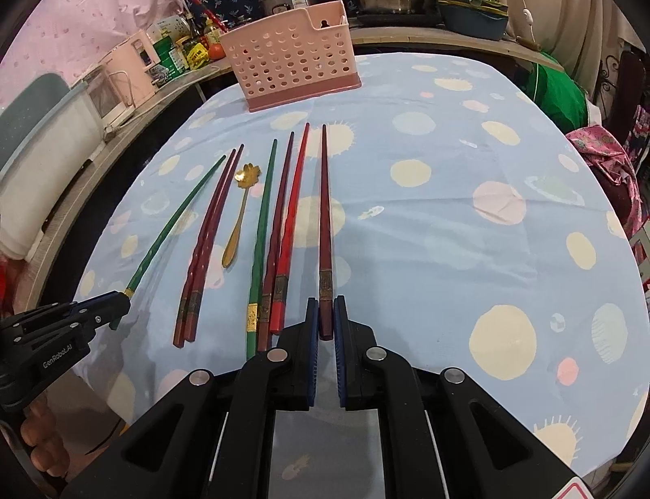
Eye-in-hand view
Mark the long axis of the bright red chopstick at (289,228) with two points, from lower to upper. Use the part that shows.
(275,334) and (307,122)
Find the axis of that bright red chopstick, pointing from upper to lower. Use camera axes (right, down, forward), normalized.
[-0.04, 0.84, -0.54]
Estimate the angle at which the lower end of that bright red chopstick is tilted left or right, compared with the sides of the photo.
left by 9°
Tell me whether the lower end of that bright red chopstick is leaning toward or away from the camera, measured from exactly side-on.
toward the camera
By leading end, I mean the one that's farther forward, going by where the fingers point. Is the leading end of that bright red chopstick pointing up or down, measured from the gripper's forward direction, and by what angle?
up by 41°
